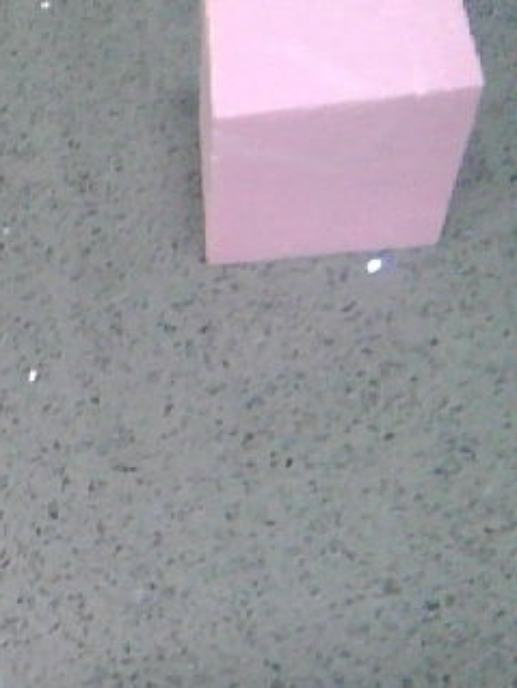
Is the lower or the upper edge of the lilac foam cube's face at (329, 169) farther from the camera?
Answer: the lower edge
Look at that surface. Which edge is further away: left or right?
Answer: the right edge
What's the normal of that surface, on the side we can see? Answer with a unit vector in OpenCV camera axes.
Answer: x=0.08, y=0.81, z=-0.59
